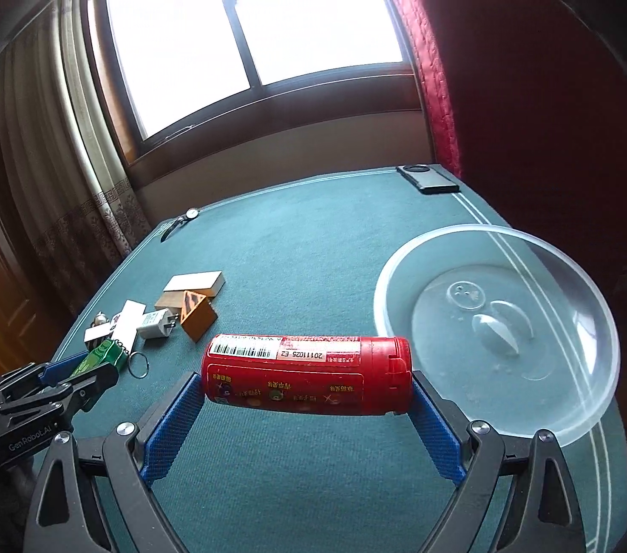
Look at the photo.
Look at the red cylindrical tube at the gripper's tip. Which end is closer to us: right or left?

The right end.

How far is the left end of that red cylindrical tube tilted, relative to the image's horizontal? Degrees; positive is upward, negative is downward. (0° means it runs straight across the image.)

3

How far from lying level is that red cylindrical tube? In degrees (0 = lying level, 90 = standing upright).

7°.

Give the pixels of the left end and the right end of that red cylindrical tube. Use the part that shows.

(201, 366) and (412, 376)

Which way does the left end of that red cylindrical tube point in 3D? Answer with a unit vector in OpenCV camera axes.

x=-0.99, y=0.02, z=0.14

